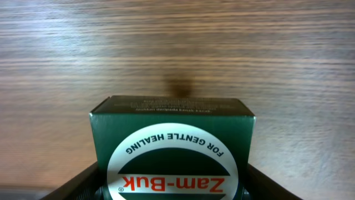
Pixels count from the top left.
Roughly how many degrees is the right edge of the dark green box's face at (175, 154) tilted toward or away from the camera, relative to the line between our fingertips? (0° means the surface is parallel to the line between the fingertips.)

1° toward

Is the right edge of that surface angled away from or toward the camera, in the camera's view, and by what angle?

2° toward

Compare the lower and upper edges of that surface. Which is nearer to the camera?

upper

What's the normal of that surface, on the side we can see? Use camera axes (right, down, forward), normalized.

[-0.01, 0.28, -0.96]

